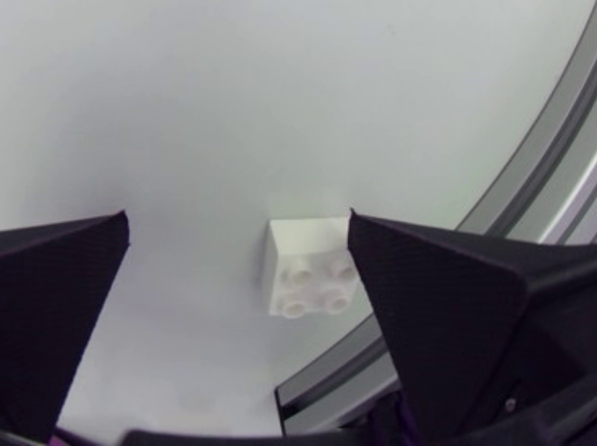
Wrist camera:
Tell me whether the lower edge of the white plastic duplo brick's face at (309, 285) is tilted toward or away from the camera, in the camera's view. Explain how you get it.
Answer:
Normal (right, down, forward): x=0.25, y=0.57, z=-0.79
Result: Away.
